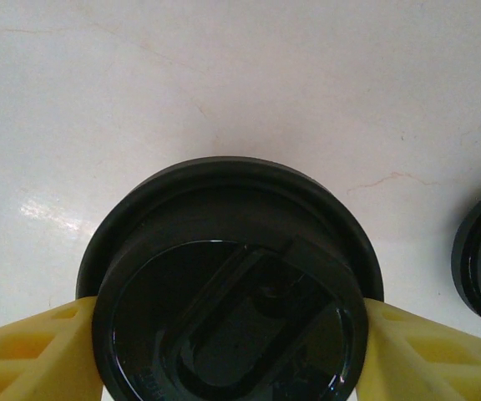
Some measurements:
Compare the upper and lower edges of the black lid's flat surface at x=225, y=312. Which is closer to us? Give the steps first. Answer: Normal (right, down, forward): [0.01, 0.18, -0.98]
Result: Upper.
